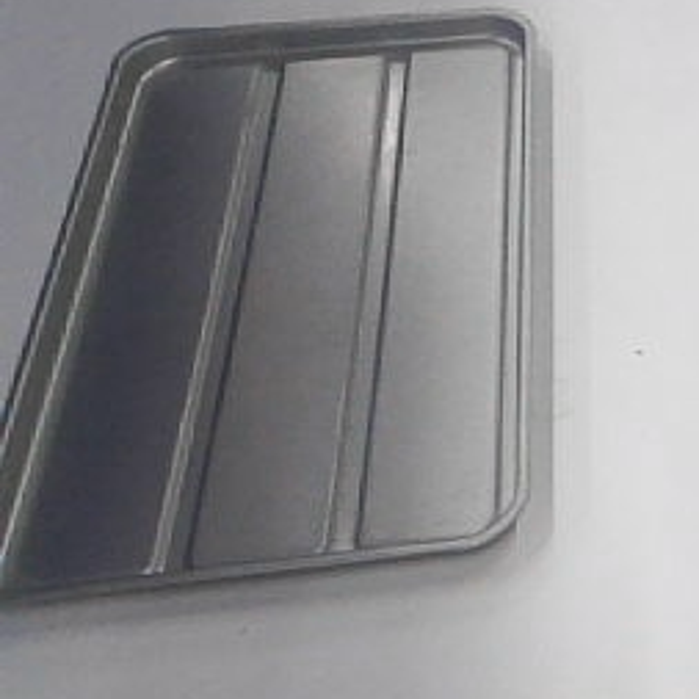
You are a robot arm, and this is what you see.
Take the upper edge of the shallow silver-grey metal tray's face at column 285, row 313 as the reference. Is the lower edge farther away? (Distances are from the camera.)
No.
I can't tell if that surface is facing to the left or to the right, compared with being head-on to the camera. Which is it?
Left.
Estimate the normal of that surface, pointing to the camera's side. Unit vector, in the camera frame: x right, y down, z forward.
[-0.26, -0.64, -0.72]
